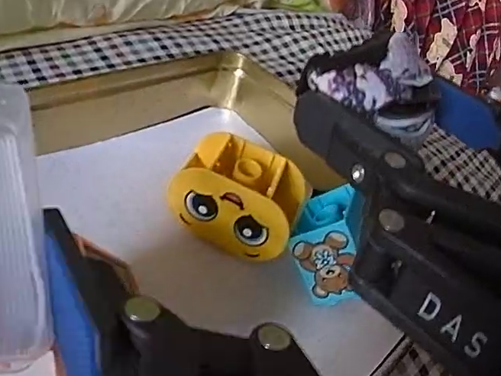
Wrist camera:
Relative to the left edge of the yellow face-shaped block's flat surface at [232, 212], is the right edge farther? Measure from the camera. no
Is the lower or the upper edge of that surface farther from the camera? the lower edge
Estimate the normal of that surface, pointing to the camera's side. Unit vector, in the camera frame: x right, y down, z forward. x=-0.30, y=0.56, z=-0.77
